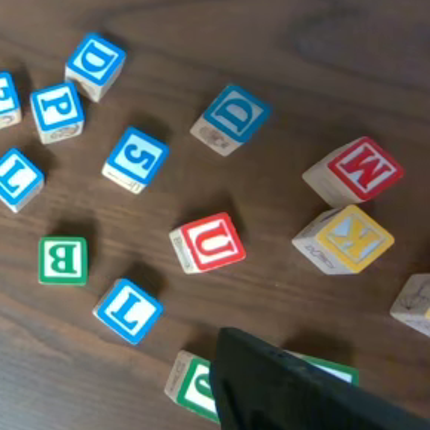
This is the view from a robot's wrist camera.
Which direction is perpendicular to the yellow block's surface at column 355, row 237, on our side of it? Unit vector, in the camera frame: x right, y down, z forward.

[0.29, -0.14, -0.95]

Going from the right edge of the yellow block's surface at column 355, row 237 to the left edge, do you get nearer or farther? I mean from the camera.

nearer

